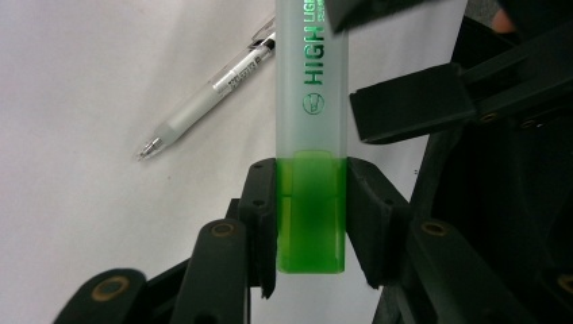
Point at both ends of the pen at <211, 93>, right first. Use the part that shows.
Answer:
<283, 30> and <138, 158>
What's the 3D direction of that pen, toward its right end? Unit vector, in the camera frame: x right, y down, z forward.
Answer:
[0.72, -0.69, 0.11]
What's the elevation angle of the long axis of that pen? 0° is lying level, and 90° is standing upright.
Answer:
2 degrees
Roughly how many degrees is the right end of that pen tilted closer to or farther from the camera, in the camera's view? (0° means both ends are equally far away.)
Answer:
5 degrees farther
